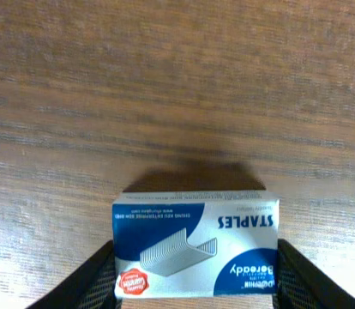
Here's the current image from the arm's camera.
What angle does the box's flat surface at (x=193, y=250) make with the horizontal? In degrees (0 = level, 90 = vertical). 4 degrees
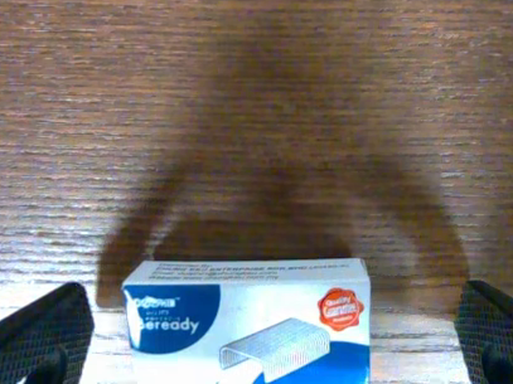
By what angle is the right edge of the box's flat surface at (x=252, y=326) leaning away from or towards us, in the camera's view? 7 degrees towards us
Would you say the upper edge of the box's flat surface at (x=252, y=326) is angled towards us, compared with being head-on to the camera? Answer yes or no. yes
